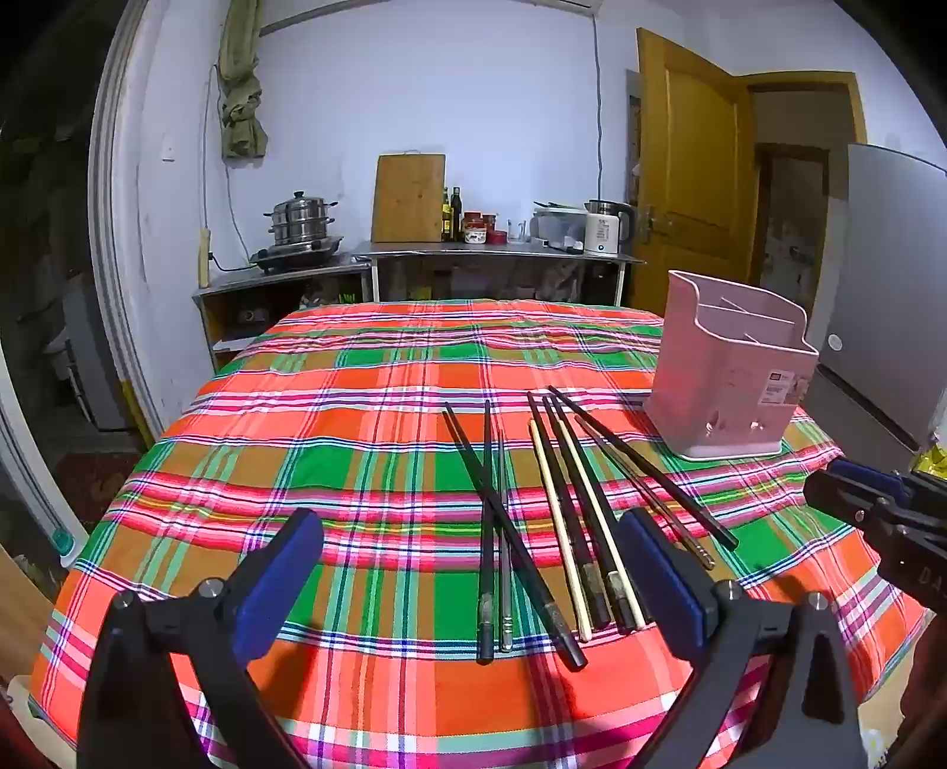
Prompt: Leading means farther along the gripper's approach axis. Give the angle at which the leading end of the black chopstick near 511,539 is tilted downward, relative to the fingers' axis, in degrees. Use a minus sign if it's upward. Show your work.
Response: Ends: upper 443,404; lower 580,670
Axis, lower to upper (right, down, forward): x=-0.31, y=-0.44, z=0.84
Fingers: x=-0.03, y=-0.21, z=0.98
Result: -16

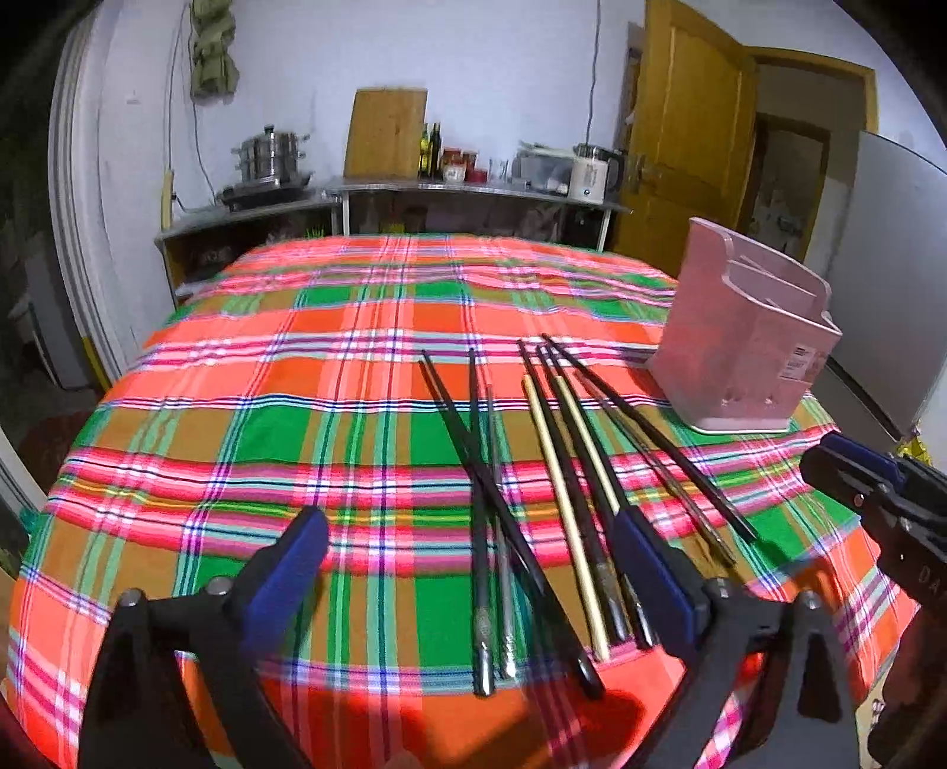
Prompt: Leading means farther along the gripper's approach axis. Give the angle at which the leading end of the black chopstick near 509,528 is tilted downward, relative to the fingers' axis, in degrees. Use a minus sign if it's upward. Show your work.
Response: Ends: upper 419,351; lower 600,698
Axis, lower to upper (right, down, forward): x=-0.37, y=-0.58, z=0.73
Fingers: x=-0.03, y=-0.21, z=0.98
Result: -26

